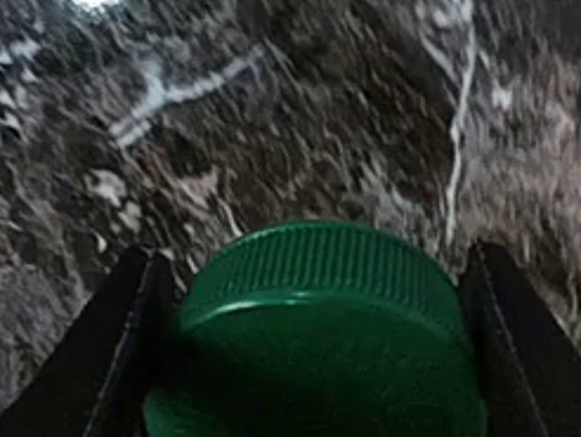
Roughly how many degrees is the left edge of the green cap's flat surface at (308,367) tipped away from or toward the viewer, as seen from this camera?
Away by 5 degrees

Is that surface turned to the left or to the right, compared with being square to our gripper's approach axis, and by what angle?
Left by 3 degrees

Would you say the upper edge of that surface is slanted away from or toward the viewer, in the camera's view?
Toward

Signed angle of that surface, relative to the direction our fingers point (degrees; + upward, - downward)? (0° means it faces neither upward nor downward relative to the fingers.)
19

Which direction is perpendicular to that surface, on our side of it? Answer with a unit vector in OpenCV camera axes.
(-0.09, 0.52, -0.85)

